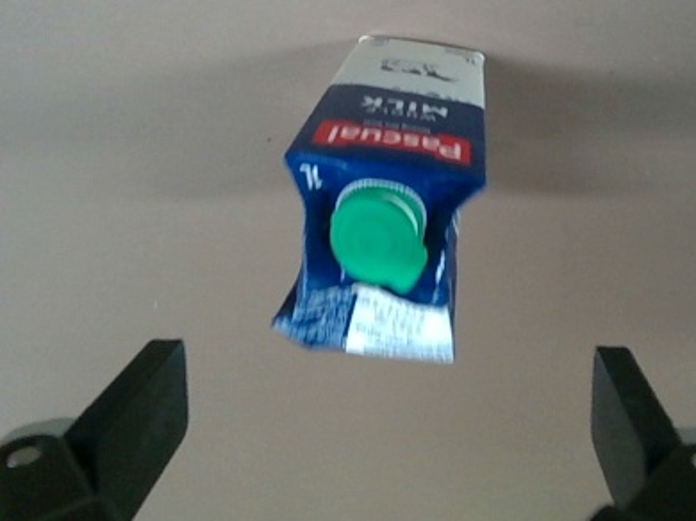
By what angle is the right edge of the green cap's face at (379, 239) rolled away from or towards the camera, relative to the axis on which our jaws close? 5 deg towards.
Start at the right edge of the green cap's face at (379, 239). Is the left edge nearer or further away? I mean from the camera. Further away.
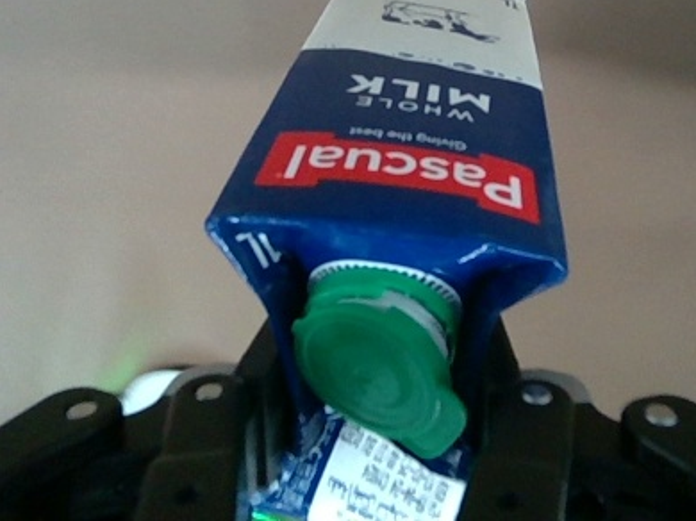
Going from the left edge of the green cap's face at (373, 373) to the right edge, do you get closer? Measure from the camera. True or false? True.
